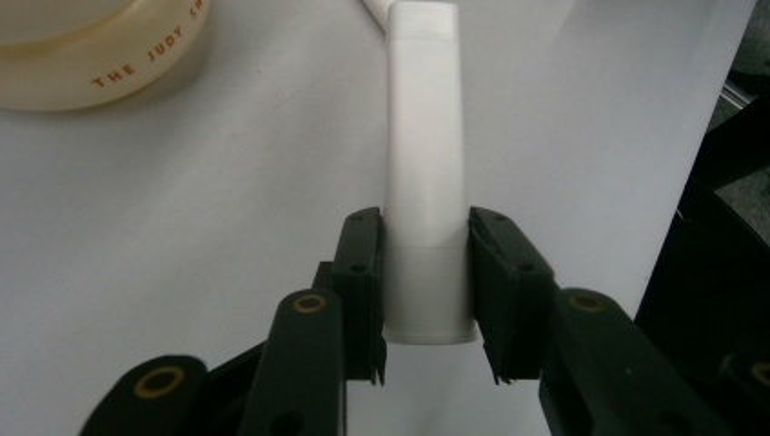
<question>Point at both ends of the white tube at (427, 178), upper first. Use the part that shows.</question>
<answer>(425, 0) and (429, 342)</answer>
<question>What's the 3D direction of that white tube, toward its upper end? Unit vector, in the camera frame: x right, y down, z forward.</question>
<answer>(0.01, -0.99, 0.15)</answer>
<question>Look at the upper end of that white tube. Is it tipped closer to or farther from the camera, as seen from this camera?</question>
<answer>Farther.</answer>
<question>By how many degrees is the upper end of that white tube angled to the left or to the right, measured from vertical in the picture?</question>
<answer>Left by 1 degree.</answer>
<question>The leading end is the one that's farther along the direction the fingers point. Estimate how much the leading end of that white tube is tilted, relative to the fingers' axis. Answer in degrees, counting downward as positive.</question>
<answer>-64</answer>
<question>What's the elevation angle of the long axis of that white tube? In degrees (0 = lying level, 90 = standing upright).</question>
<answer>4 degrees.</answer>
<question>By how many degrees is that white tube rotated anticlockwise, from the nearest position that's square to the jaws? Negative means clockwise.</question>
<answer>0</answer>
